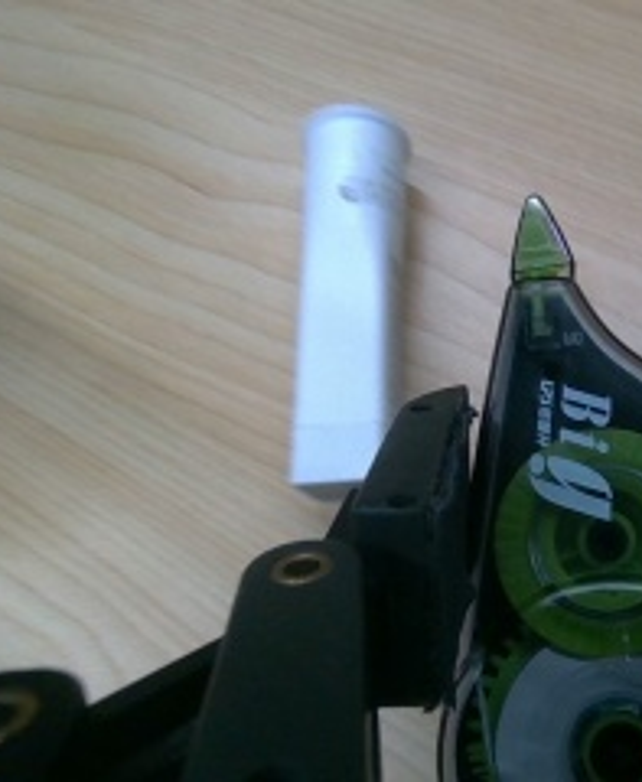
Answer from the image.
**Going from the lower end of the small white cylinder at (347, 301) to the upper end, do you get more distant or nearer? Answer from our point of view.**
more distant

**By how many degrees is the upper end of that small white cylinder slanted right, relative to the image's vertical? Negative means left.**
3

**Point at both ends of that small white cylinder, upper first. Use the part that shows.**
(357, 105) and (338, 488)

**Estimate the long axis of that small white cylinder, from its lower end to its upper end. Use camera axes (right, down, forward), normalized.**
[0.05, -0.95, 0.32]

